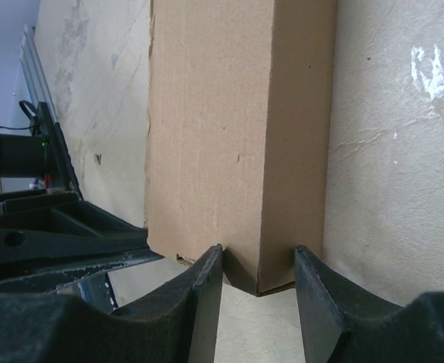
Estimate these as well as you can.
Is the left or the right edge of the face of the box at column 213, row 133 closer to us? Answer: Right
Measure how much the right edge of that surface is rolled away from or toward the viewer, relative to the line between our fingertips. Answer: 44° toward
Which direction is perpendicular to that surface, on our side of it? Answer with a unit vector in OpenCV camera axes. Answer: [-0.77, 0.01, -0.63]
